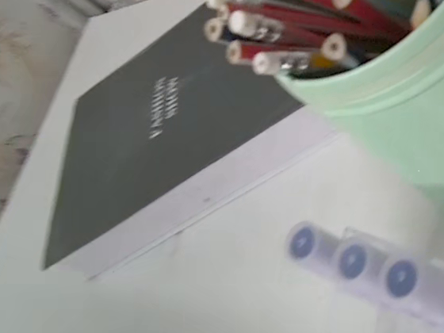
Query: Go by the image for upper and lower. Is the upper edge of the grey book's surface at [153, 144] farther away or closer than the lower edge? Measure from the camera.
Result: Farther away
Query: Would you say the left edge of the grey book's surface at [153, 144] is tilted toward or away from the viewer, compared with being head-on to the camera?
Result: Away
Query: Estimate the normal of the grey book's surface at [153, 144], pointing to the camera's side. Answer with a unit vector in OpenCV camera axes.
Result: x=-0.70, y=-0.38, z=-0.61
